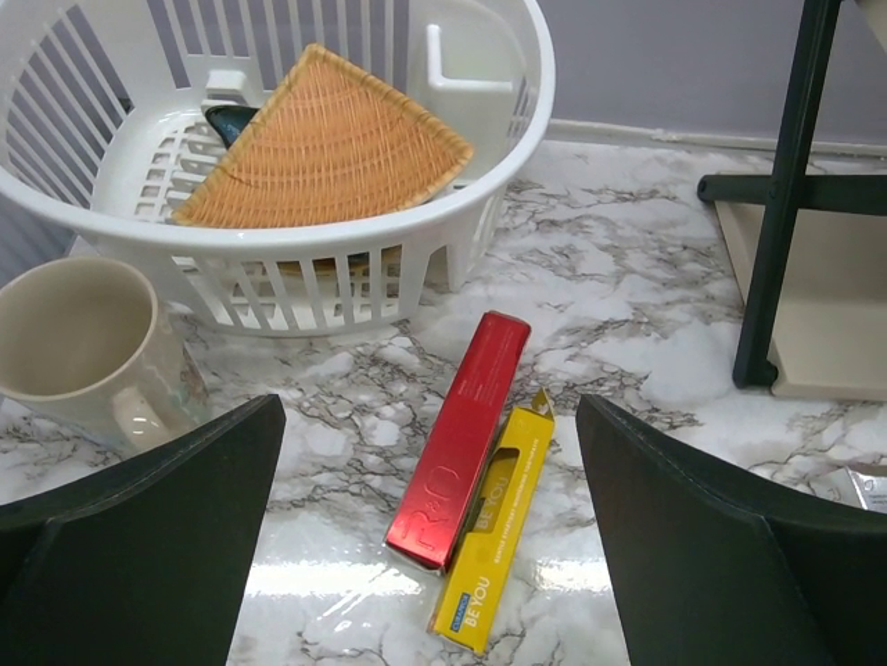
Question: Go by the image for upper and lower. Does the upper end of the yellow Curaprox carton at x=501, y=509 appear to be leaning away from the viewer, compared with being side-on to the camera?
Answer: yes

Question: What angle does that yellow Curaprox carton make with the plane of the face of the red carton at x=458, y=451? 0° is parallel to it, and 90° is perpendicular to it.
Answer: 0 deg

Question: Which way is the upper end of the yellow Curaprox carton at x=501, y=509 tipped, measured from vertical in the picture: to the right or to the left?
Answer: right

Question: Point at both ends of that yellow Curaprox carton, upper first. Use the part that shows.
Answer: x=542, y=390 and x=455, y=643

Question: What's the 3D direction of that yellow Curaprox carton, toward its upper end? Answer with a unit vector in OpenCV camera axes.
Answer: (0.37, -0.80, 0.46)

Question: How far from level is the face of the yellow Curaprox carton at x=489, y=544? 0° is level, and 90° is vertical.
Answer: 2 deg

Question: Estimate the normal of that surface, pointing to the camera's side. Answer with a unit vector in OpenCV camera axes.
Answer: (0.06, -0.48, -0.88)

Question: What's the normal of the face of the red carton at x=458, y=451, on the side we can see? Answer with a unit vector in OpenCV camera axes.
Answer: (0.06, -0.48, -0.87)

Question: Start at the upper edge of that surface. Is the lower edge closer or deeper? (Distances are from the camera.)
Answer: closer

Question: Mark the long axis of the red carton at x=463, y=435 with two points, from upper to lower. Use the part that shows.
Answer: x=509, y=316 and x=413, y=562

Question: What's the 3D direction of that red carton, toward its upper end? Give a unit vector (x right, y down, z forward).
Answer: (0.36, -0.80, 0.47)

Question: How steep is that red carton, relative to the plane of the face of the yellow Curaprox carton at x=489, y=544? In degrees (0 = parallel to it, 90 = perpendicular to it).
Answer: 0 deg

